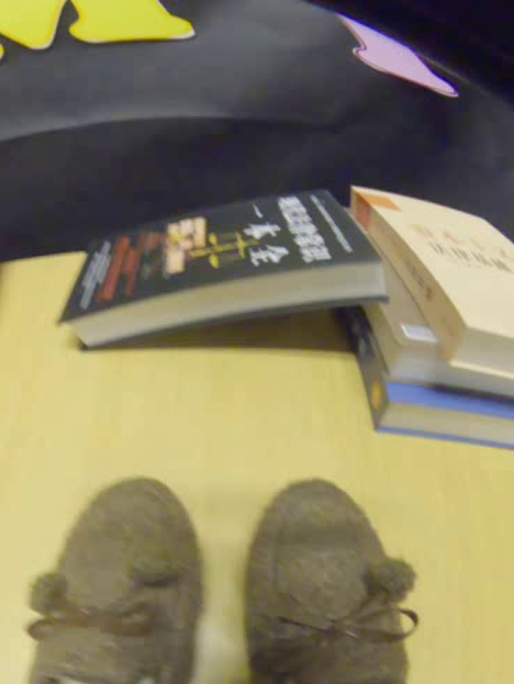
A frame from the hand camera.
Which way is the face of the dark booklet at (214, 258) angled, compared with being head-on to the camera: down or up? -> Up
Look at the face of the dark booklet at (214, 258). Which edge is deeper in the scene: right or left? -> Left
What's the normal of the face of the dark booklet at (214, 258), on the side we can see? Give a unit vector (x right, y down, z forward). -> [-0.25, -0.70, -0.67]
